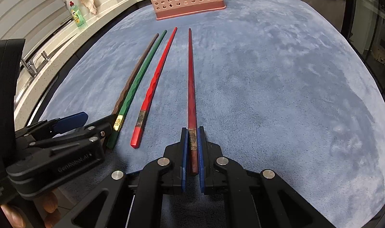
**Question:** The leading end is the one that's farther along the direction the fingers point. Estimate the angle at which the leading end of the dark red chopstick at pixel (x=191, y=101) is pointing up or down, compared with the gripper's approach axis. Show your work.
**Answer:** Ends: upper (x=189, y=28); lower (x=194, y=175)
Axis, lower to upper (right, down, forward): x=-0.02, y=-0.82, z=0.58
Fingers: x=0.00, y=-0.37, z=0.93
Result: 33 degrees up.

